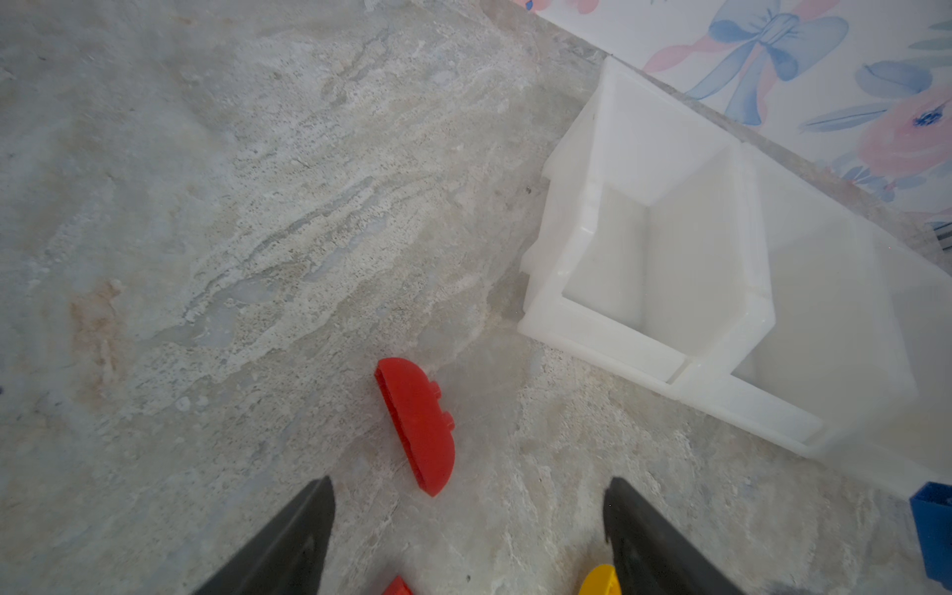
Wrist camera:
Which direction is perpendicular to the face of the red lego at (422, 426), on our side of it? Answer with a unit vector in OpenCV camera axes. [0.31, -0.33, -0.89]
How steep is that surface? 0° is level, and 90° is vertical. 2°
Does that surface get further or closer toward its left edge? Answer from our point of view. closer
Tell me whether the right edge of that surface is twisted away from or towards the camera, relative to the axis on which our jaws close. away from the camera
